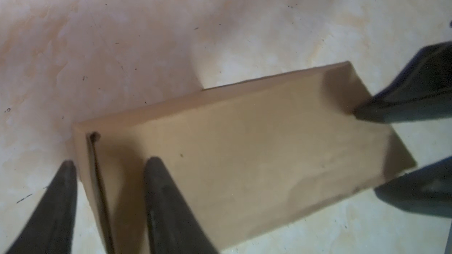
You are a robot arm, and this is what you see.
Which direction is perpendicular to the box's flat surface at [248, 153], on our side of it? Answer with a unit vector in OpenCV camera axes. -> x=0.55, y=-0.06, z=-0.83
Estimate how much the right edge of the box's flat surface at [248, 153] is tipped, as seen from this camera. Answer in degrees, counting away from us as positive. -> 37
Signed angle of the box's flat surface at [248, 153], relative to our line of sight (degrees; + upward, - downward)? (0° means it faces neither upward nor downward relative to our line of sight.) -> 0
